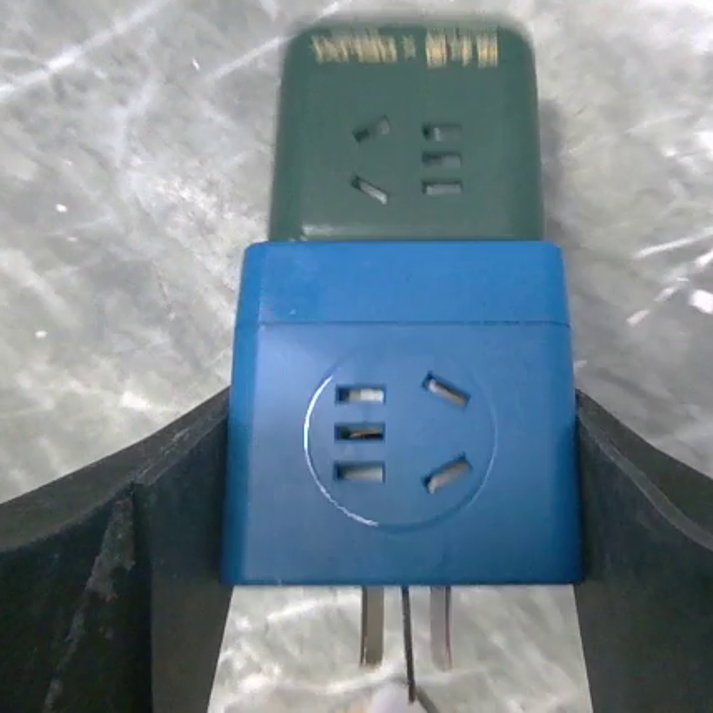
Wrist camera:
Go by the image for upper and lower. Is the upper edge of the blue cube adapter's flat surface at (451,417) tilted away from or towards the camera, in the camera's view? away
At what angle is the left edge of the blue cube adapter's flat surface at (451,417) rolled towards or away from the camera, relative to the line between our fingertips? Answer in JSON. {"direction": "none", "degrees": 0}
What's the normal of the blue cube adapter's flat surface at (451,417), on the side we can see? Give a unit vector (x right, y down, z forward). x=-0.10, y=-0.24, z=-0.96
